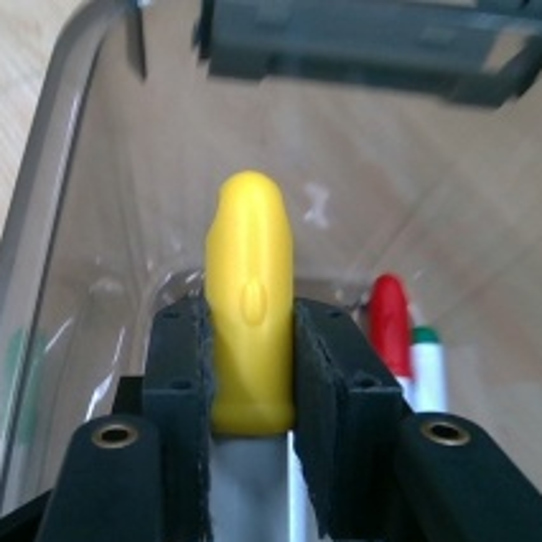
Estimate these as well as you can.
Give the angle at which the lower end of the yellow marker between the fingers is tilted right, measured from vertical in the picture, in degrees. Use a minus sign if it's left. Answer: -1
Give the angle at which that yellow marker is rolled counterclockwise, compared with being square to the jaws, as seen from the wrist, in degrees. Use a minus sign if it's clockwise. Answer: -3
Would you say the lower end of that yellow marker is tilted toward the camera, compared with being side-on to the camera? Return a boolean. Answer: true
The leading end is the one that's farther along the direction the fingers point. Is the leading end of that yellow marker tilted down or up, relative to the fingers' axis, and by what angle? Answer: up by 55 deg
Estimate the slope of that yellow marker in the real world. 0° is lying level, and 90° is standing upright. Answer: 5 deg
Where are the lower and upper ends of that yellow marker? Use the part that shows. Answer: (251, 434) and (257, 171)
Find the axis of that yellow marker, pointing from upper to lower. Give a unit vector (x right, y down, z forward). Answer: (-0.01, 0.93, -0.36)
